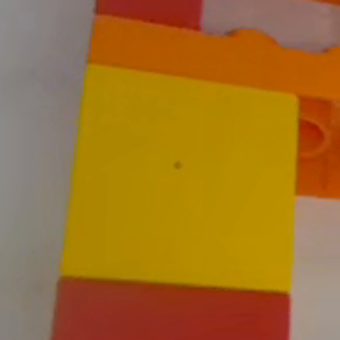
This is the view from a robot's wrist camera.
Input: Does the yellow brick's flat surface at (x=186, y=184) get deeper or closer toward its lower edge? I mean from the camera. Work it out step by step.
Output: Normal (right, down, forward): x=0.04, y=-0.56, z=-0.83
Result: Closer
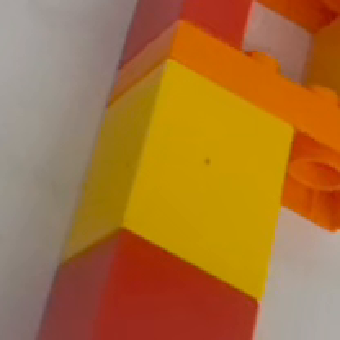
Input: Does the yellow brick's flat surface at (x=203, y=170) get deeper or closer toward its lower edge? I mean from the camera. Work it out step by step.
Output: Normal (right, down, forward): x=0.48, y=-0.30, z=-0.82
Result: Closer
